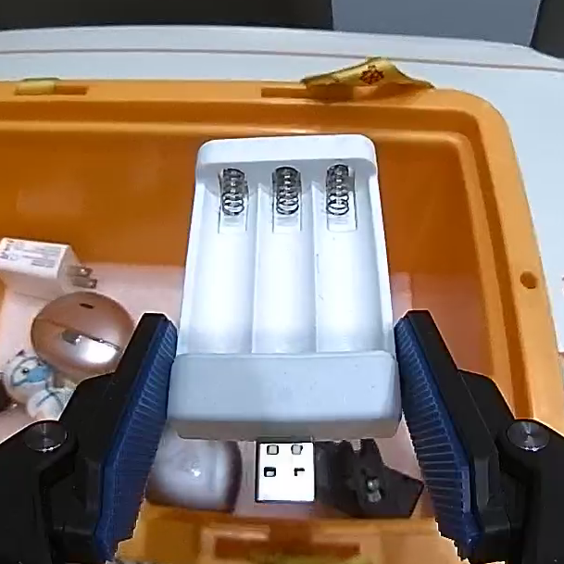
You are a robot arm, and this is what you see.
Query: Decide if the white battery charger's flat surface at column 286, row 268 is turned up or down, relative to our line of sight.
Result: up
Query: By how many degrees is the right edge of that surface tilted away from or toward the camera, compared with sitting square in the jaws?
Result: toward by 3°
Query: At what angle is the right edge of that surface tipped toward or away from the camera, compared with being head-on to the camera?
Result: toward by 2°
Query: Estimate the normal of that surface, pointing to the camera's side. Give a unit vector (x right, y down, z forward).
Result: x=-0.04, y=-0.47, z=-0.88
